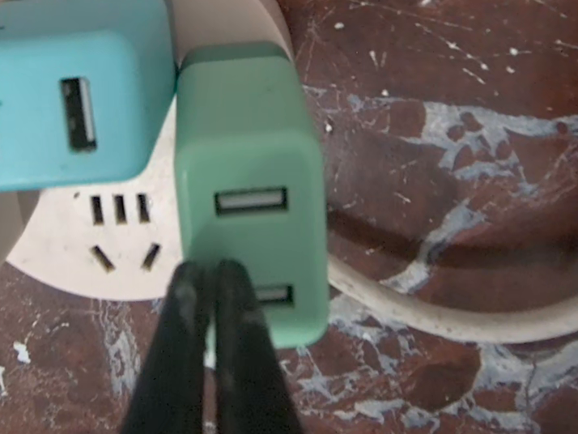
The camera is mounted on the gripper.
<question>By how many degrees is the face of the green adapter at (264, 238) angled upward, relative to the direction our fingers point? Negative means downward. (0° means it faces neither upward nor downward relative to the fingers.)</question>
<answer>16</answer>
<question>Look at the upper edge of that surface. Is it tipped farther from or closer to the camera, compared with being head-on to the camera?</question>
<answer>Closer to the camera</answer>
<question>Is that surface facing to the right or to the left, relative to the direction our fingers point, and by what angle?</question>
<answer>To the left by 1 deg</answer>
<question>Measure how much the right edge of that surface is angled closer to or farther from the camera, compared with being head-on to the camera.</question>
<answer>Farther from the camera by 7 deg</answer>
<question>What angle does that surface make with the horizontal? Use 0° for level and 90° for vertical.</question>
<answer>5 deg</answer>
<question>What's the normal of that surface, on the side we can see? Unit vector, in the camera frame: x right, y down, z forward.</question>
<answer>x=0.14, y=0.54, z=-0.83</answer>
